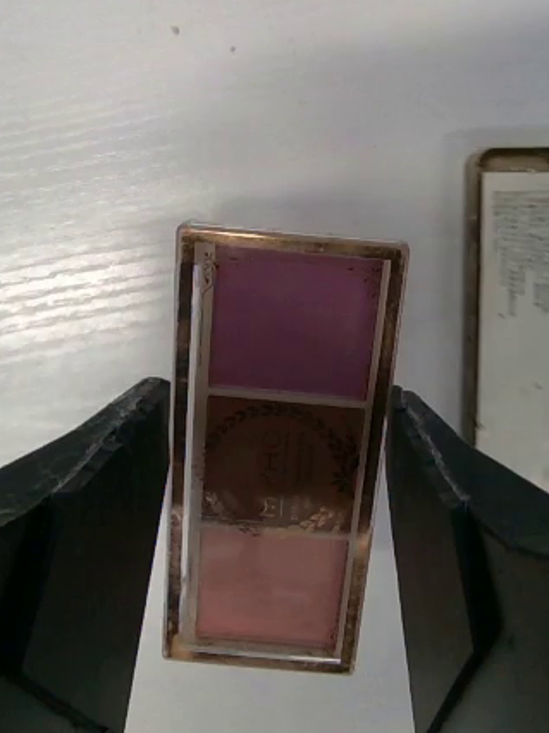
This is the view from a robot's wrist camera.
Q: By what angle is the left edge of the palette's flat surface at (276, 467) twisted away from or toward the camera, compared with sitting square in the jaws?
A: 2° toward.
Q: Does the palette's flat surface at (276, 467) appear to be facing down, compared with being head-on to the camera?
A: Yep.
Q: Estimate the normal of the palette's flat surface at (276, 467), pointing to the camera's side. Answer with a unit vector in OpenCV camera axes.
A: x=-0.01, y=0.30, z=-0.95
